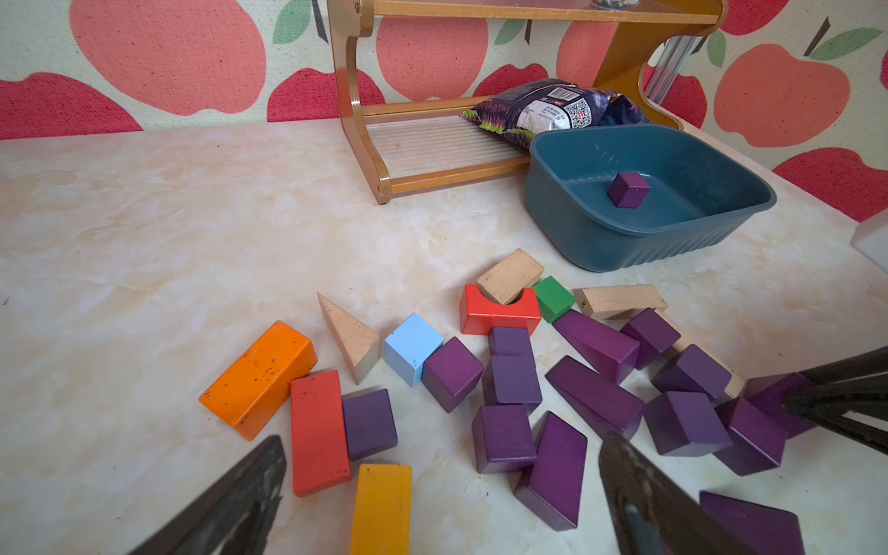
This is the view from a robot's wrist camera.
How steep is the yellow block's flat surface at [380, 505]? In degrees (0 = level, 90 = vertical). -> 1°.
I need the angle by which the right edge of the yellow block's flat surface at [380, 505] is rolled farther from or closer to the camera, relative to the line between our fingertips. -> 7° farther from the camera.
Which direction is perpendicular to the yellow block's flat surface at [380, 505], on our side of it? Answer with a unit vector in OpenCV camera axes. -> x=0.12, y=-0.64, z=-0.76
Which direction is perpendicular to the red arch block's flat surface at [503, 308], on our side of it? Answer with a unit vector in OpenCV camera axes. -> x=0.12, y=-0.62, z=-0.78
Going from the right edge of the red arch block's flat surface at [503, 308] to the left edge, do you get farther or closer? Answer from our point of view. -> Closer.
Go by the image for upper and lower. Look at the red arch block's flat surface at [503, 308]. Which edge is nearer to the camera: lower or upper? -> The lower edge.
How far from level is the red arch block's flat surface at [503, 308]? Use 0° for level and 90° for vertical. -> 2°.
